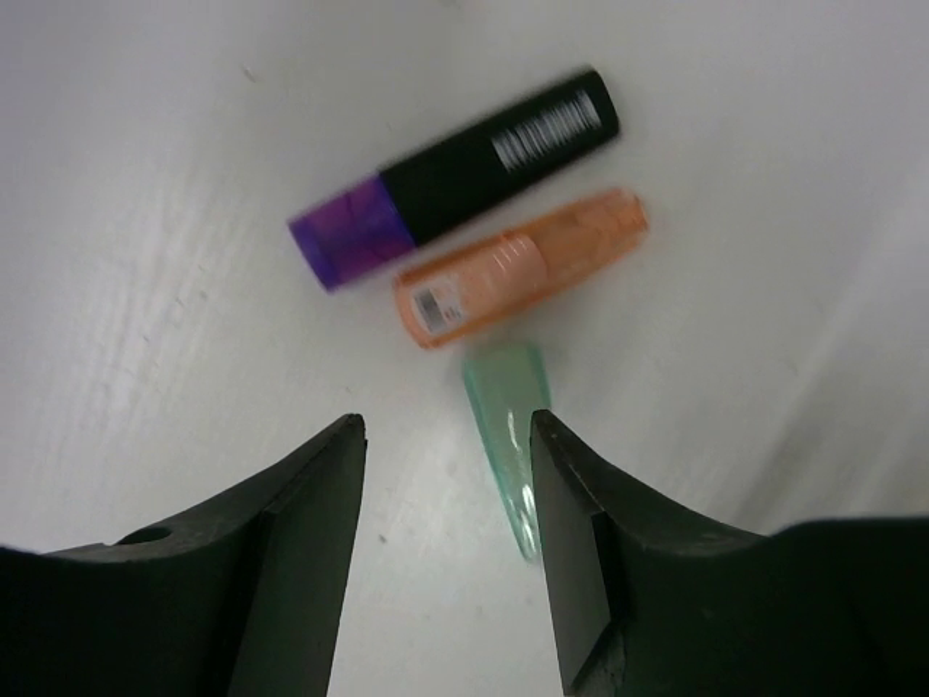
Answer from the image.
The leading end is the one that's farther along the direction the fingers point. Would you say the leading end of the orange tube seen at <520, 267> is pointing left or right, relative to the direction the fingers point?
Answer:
Right.
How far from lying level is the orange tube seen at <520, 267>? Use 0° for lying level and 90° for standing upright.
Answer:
3°.
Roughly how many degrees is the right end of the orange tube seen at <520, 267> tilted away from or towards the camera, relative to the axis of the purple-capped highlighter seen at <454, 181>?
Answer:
1° away.
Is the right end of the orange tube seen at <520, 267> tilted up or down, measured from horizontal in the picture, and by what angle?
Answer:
25° up.
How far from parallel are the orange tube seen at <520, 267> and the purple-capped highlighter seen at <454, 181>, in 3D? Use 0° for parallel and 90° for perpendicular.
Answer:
4°.
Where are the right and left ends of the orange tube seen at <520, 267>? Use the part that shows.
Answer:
<644, 210> and <403, 322>
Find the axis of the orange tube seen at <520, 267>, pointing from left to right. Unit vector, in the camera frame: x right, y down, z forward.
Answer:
x=0.91, y=-0.42, z=-0.01
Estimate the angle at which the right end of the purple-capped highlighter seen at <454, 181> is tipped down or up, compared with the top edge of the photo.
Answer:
29° up.
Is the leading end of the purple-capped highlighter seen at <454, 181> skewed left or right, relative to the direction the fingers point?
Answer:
Right.
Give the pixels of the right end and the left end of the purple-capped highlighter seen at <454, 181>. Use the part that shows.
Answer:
<608, 94> and <309, 263>
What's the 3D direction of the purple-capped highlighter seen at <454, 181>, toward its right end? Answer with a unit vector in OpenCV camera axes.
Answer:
x=0.87, y=-0.48, z=-0.04
